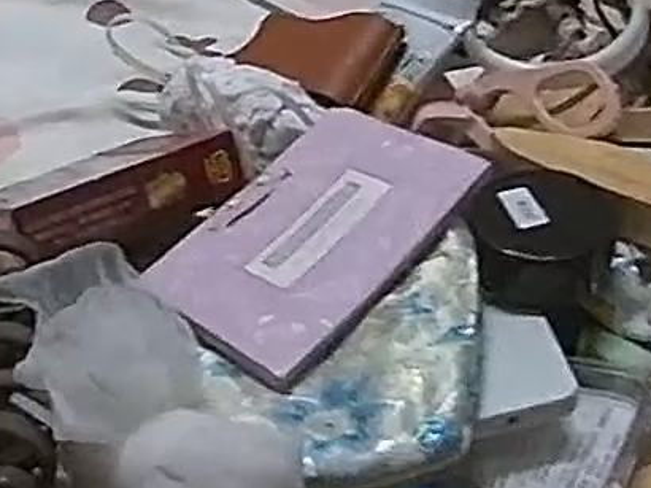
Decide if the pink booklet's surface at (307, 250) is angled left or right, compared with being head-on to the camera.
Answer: Left.
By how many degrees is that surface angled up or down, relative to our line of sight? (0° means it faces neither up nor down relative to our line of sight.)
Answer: Up by 47°.
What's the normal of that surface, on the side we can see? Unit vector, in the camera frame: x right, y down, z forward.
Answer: (-0.22, -0.72, -0.66)
